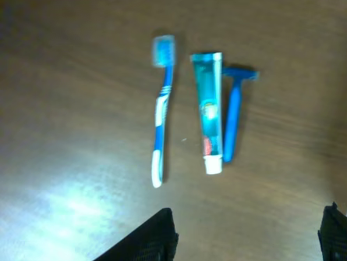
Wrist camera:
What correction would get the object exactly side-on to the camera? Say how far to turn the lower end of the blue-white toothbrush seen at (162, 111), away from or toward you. turn it toward me by 5 deg
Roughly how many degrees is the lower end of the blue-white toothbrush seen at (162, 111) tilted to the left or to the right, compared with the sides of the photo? to the left by 5 deg
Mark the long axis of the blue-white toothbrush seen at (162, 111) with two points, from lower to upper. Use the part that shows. (155, 187) and (169, 35)
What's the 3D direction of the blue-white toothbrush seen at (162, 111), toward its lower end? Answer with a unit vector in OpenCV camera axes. [-0.09, 0.99, 0.14]
